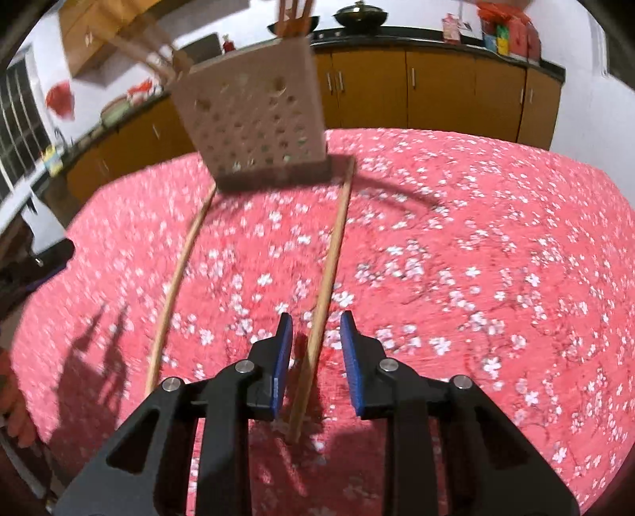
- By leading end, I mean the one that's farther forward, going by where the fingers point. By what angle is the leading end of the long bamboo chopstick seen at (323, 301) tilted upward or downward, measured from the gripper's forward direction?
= 38 degrees up
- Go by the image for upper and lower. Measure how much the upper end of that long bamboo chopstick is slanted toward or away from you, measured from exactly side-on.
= 39 degrees away
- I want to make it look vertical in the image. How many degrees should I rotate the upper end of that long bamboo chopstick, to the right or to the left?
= turn it 12 degrees left
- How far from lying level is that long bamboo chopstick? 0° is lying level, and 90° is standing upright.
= 1 degree
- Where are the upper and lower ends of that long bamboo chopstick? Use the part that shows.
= (352, 158) and (291, 442)
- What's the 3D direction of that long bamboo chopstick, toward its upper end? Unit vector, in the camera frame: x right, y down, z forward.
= [0.20, -0.78, 0.59]
